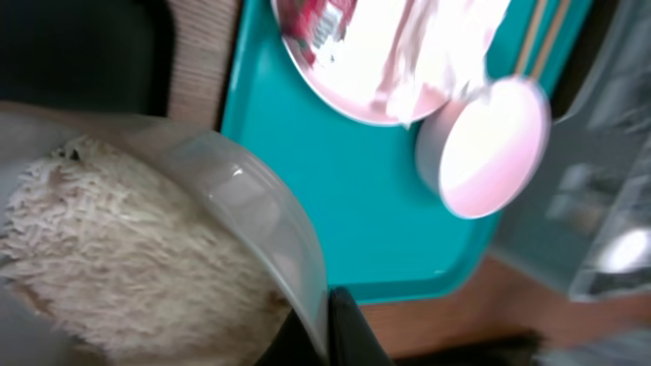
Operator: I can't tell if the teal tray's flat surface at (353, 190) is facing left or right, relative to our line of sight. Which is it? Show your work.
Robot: Normal (right, down, forward): [0.41, 0.35, -0.84]
Result: Right
